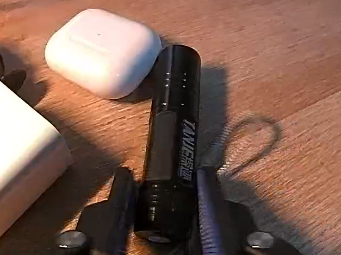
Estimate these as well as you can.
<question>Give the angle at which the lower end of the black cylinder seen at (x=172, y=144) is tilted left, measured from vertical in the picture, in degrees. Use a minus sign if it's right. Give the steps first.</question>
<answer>Ends: lower (x=164, y=243); upper (x=179, y=44)
Result: 4</answer>
